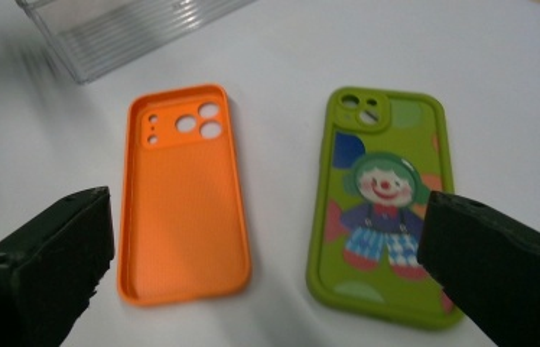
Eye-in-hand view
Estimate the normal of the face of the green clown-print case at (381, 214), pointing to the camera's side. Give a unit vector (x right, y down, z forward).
x=-0.01, y=-0.52, z=-0.85
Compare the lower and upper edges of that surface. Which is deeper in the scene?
The upper edge
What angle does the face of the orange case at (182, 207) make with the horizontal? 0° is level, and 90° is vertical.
1 deg
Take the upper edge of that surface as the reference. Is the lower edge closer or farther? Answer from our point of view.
Closer
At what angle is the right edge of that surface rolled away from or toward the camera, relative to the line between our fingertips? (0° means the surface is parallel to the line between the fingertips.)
Toward the camera by 7 deg
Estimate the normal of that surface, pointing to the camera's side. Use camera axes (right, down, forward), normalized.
x=-0.02, y=-0.51, z=-0.86
